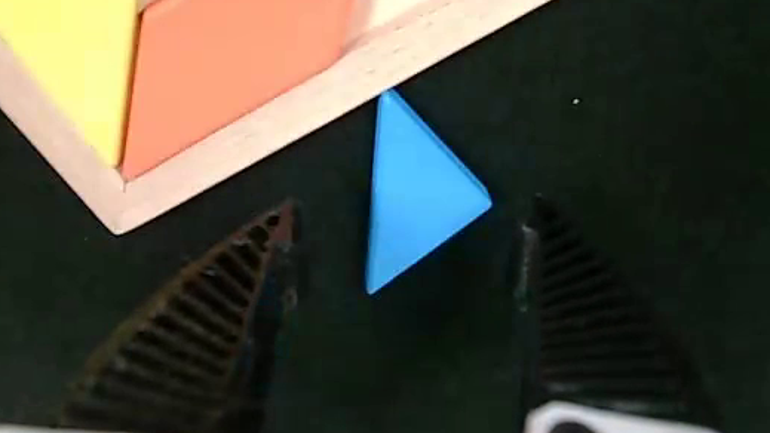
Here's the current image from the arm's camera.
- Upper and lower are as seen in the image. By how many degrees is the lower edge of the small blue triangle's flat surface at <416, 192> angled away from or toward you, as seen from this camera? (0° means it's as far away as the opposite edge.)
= 29° away from me
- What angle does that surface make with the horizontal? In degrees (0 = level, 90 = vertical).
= 2°
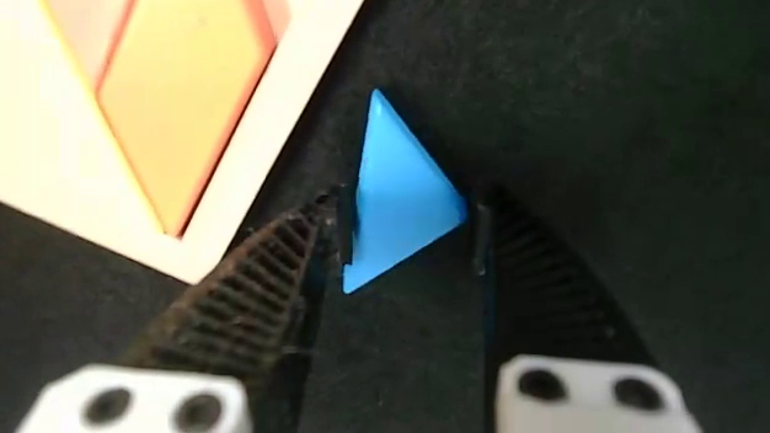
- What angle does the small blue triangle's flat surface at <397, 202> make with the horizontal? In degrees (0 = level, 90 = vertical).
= 7°
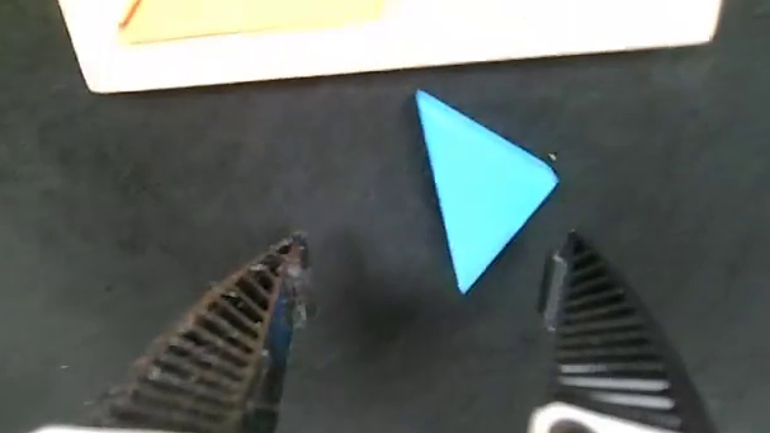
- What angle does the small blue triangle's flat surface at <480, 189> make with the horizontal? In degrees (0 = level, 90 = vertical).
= 6°
